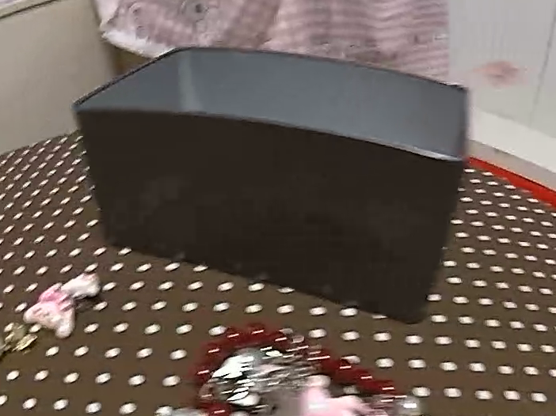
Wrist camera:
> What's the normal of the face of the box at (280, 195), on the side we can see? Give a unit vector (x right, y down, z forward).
x=-0.33, y=0.50, z=-0.80
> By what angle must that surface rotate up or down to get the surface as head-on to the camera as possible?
turn it up by 30 degrees
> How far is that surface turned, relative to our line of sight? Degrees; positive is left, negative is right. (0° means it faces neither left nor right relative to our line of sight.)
22
